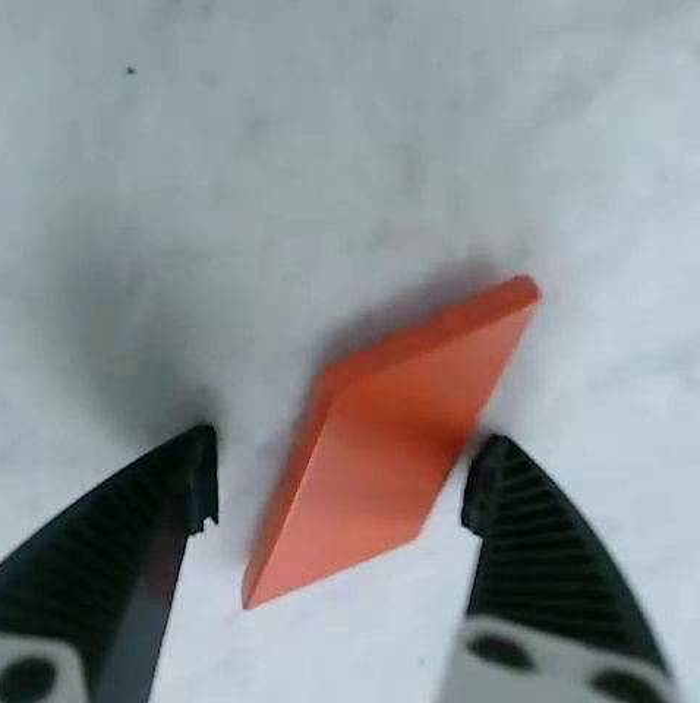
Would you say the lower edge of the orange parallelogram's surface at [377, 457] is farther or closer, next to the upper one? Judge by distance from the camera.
farther
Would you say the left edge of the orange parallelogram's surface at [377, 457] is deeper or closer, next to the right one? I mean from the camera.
closer
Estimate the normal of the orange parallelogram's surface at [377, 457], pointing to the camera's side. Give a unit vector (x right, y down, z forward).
(0.26, 0.50, -0.82)
